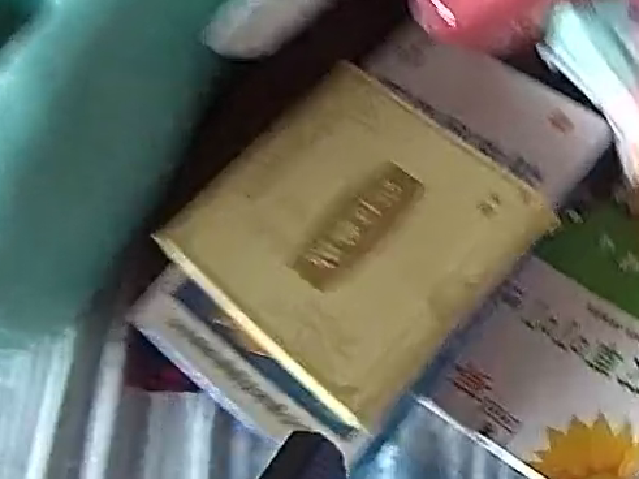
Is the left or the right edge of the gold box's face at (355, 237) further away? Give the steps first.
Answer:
Normal (right, down, forward): x=-0.22, y=-0.46, z=-0.86
Result: left
